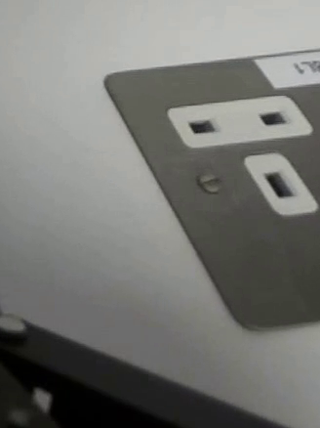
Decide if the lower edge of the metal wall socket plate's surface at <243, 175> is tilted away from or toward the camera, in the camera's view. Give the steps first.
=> Normal (right, down, forward): (0.47, -0.48, -0.74)
Result: Toward.
